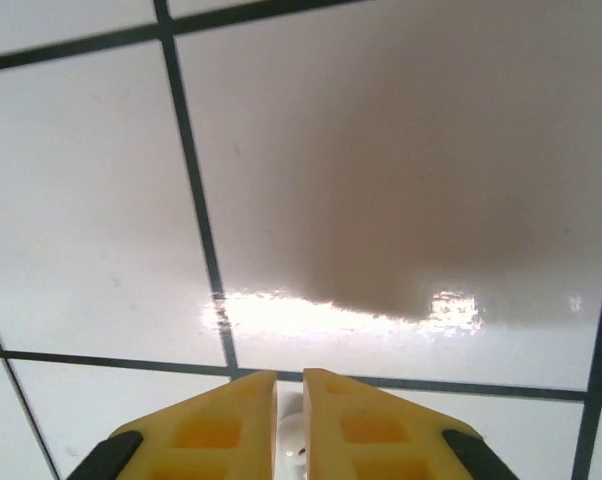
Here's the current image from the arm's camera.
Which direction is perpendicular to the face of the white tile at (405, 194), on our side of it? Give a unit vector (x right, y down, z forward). (-0.21, 0.36, -0.91)
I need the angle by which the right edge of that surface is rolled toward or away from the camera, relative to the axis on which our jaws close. toward the camera by 14 degrees
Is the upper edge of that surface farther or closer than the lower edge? closer
